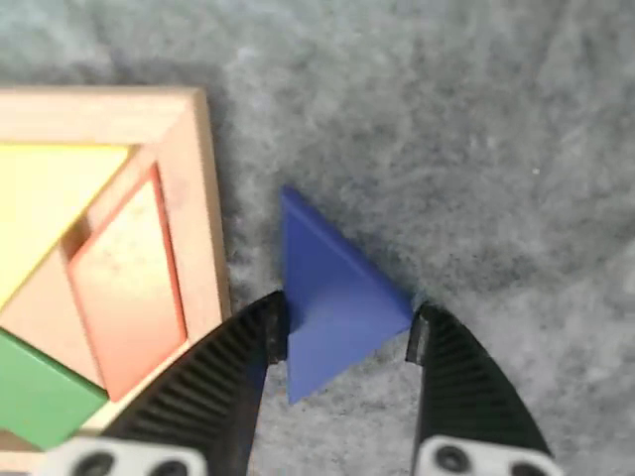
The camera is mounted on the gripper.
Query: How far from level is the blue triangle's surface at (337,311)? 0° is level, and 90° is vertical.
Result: 7°
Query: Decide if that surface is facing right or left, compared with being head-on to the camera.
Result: Left
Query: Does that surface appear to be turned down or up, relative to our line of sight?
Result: Down
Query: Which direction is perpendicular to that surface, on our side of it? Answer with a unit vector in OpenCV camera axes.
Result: x=-0.16, y=0.44, z=-0.88
